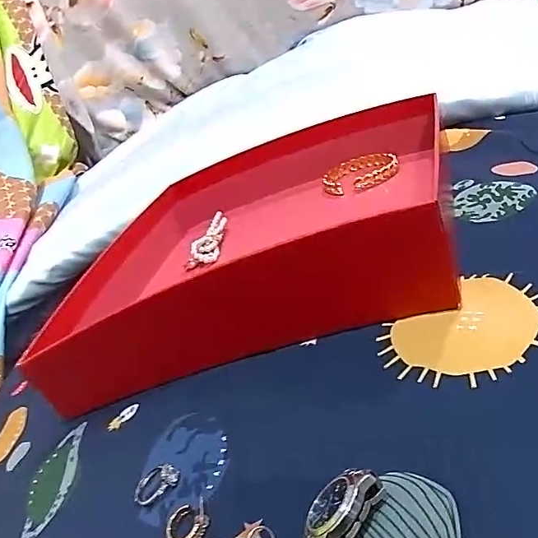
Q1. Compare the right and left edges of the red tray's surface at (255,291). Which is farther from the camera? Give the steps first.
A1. Normal (right, down, forward): (-0.21, 0.52, -0.82)
Result: Left

